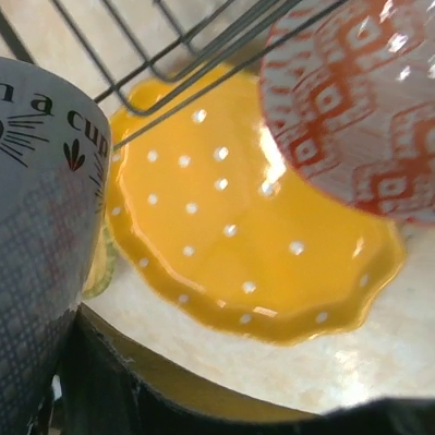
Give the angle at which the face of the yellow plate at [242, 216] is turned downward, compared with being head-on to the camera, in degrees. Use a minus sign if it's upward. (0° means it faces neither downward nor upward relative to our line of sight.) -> 30
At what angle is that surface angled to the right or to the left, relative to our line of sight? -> 31° left
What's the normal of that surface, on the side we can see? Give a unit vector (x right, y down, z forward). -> x=-0.49, y=0.44, z=-0.75
